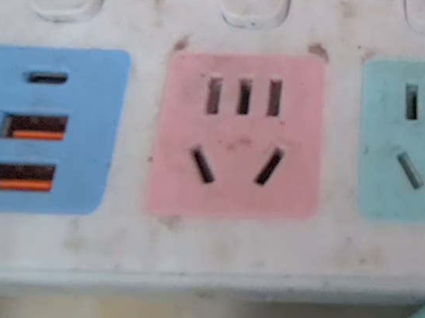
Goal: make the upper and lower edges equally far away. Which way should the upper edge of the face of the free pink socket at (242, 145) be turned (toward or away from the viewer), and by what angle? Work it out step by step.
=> Normal (right, down, forward): (-0.25, -0.30, -0.92)
Result: turn it toward the viewer by 19°
